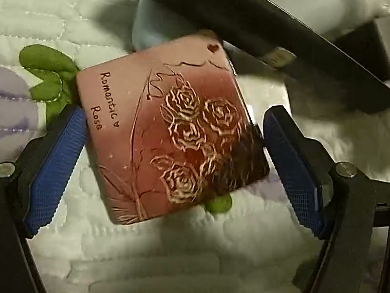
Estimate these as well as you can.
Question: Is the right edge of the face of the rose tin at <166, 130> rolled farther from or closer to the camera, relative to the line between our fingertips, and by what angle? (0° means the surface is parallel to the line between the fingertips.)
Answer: closer to the camera by 3 degrees

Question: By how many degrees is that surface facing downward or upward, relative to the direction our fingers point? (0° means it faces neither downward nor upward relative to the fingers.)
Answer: upward by 37 degrees

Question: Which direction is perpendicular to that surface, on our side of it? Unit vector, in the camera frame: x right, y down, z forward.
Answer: [0.04, -0.01, -1.00]

